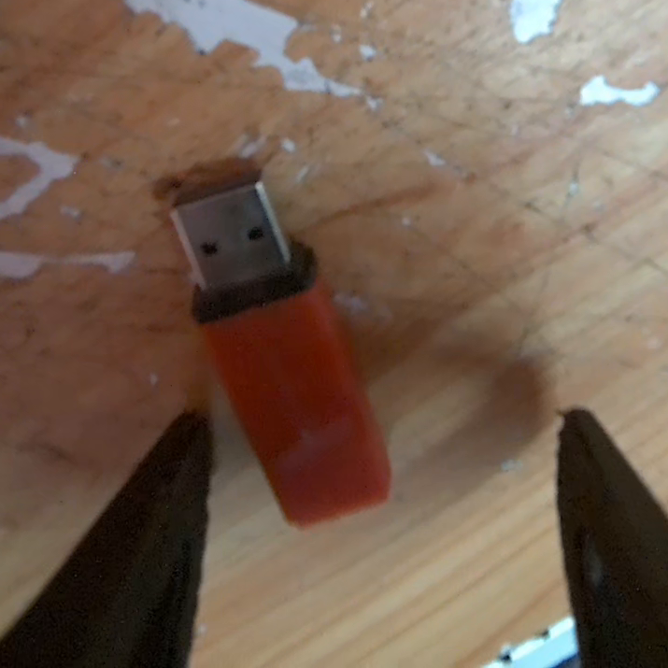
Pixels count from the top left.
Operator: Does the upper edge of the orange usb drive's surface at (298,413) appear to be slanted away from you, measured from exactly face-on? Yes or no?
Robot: No.
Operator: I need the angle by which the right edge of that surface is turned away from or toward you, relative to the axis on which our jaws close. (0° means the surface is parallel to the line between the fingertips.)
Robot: 5° away from me.
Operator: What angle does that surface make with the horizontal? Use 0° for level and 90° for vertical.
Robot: 1°.
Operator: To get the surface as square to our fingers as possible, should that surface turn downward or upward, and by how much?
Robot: Turn it 8° downward.
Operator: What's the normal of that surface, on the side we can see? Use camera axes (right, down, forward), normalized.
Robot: [0.02, 0.63, -0.78]
